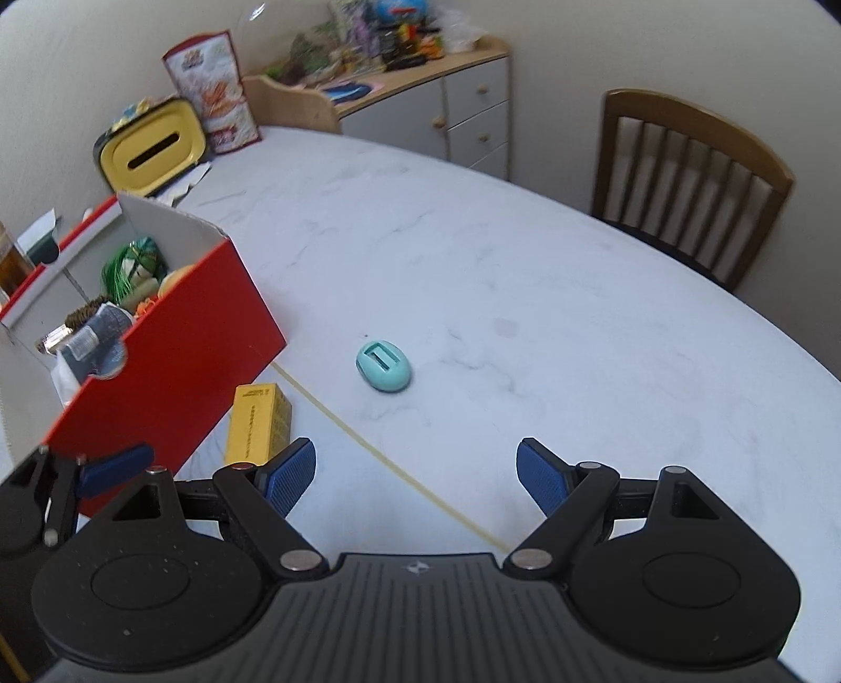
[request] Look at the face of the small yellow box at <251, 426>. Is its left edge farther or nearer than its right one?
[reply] farther
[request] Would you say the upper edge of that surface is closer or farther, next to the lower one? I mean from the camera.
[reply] farther
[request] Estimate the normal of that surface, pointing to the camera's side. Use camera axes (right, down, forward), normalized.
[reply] [-0.12, -0.57, -0.81]
